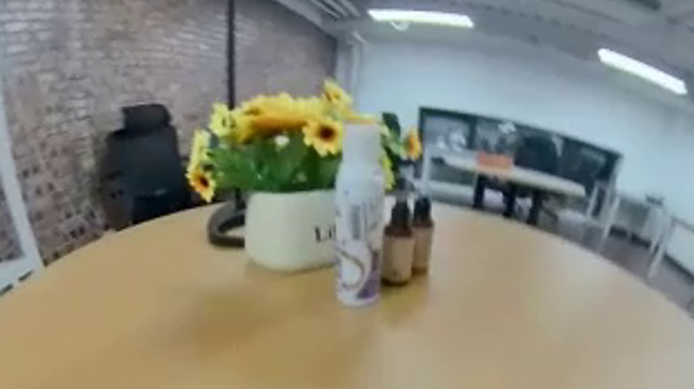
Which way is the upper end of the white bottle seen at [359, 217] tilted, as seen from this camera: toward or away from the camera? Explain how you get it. Ends: upper [364, 123]; lower [358, 305]
Axis, lower to upper (right, down, forward): (0.02, -0.99, -0.10)
Result: toward the camera
